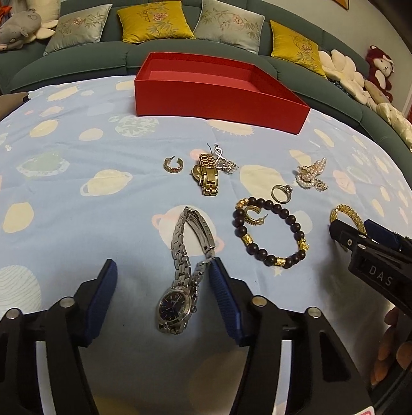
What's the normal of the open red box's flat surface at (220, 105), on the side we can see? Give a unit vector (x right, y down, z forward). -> [0.10, 0.82, -0.57]
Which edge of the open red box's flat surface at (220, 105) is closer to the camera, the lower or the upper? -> Upper.
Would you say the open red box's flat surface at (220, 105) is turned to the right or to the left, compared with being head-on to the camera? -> Right.
